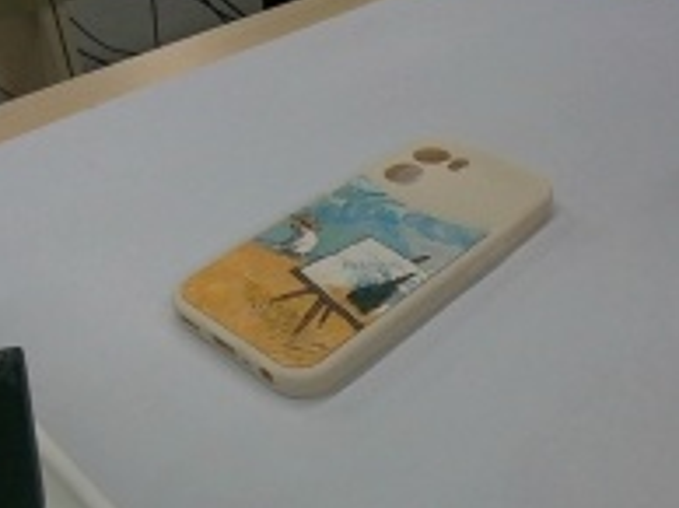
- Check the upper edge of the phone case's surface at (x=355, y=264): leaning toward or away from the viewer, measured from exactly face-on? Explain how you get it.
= Normal (right, down, forward): [0.00, -0.80, -0.60]
Result: Away from the viewer
